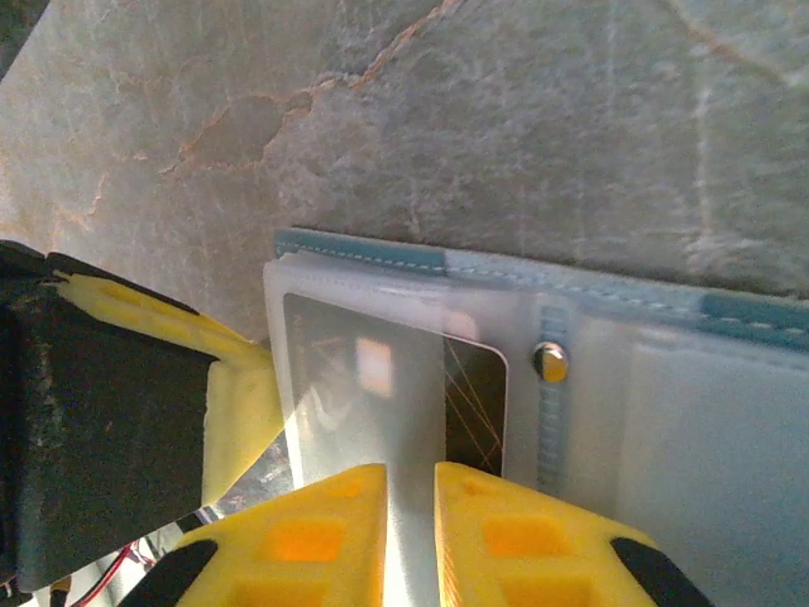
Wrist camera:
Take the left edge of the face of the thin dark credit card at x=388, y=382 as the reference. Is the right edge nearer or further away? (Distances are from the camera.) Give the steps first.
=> Normal (right, down, forward): x=-0.60, y=0.30, z=-0.75
Result: nearer
